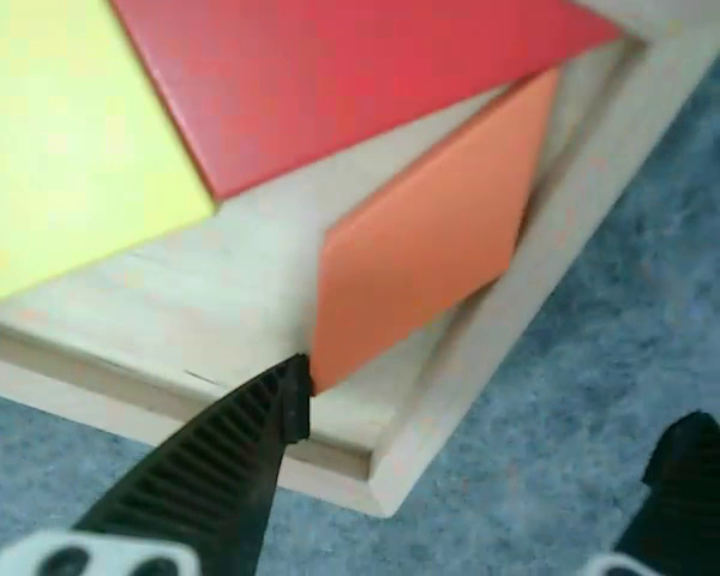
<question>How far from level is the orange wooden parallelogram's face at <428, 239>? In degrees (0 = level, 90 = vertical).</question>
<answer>1°.</answer>
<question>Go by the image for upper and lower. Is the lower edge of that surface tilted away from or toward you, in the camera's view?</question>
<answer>Away from me.</answer>
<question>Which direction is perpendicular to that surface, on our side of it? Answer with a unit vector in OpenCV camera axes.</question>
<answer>[0.01, 0.47, -0.88]</answer>
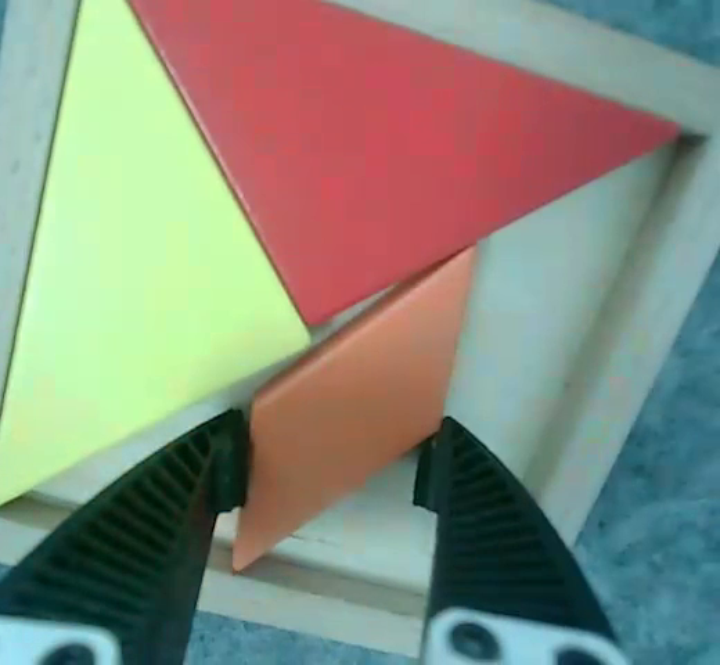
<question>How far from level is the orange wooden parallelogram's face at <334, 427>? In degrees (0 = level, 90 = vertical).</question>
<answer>3°.</answer>
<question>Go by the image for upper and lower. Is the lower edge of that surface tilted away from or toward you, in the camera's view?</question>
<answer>Away from me.</answer>
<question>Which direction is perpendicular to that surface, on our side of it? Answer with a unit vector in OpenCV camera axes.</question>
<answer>[0.11, 0.31, -0.94]</answer>
